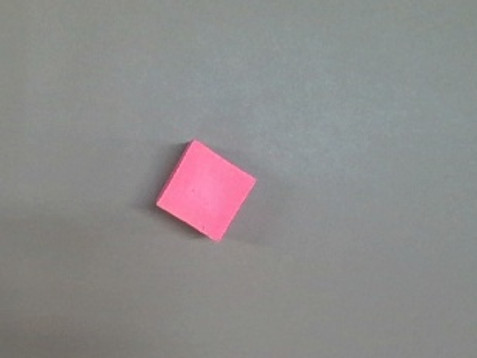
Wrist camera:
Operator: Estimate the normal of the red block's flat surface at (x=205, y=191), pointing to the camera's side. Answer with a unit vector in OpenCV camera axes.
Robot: [0.15, 0.04, -0.99]
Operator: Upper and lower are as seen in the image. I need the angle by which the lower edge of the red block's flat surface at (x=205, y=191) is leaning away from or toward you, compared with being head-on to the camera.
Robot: Away by 4°
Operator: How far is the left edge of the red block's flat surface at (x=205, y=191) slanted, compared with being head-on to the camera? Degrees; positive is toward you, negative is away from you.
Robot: 6
